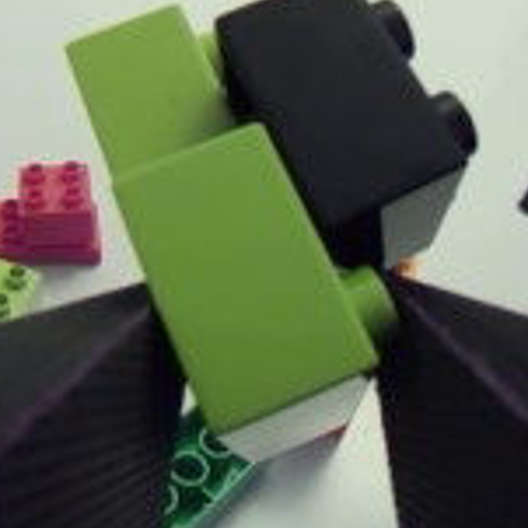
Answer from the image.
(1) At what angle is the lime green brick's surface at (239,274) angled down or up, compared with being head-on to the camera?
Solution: up by 12 deg
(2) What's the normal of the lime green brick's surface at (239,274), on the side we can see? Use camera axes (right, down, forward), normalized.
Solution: x=-0.09, y=-0.22, z=-0.97
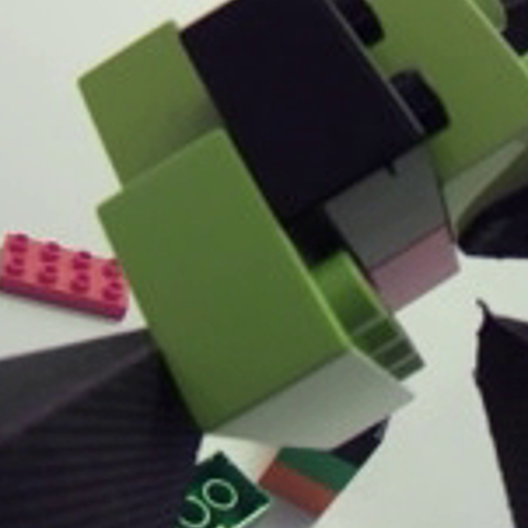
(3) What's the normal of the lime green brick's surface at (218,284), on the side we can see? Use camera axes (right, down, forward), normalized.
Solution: x=-0.36, y=-0.04, z=-0.93
